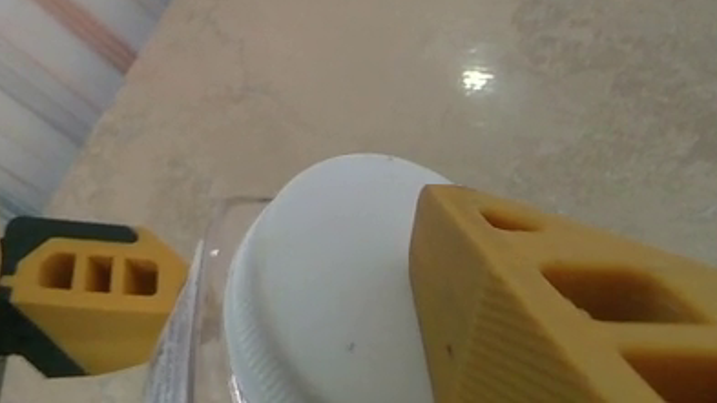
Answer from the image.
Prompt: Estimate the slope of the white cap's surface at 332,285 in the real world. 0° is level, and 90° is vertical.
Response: 26°.

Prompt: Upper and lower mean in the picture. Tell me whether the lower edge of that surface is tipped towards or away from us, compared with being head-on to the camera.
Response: Towards.

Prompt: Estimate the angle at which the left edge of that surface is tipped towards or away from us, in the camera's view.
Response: Away by 5°.

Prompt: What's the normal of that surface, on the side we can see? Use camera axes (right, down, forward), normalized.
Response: (-0.05, -0.46, -0.89)

